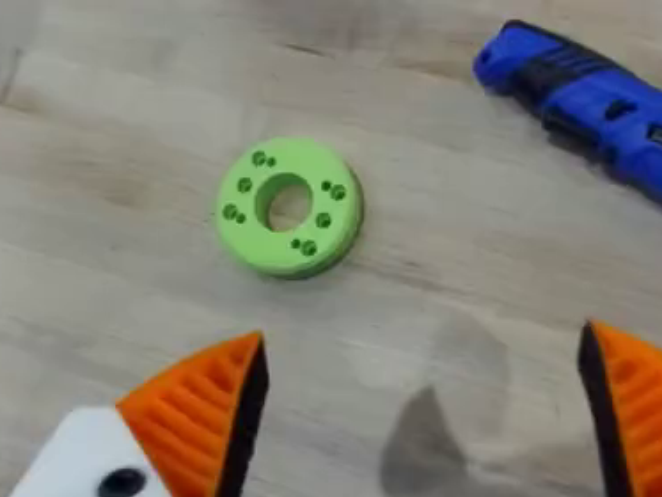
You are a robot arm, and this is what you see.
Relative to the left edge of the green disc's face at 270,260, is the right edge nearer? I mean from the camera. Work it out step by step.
Normal (right, down, forward): [-0.26, -0.29, -0.92]
Result: yes

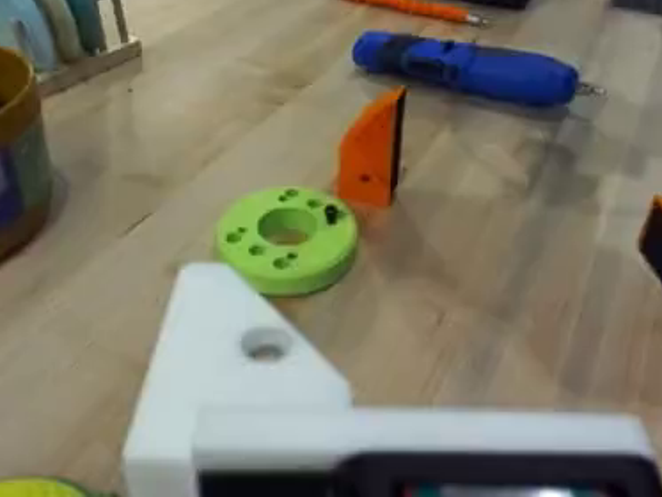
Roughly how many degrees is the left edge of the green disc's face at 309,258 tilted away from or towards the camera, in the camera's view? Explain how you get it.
Normal (right, down, forward): [-0.01, -0.73, -0.69]
Result: 3° away from the camera

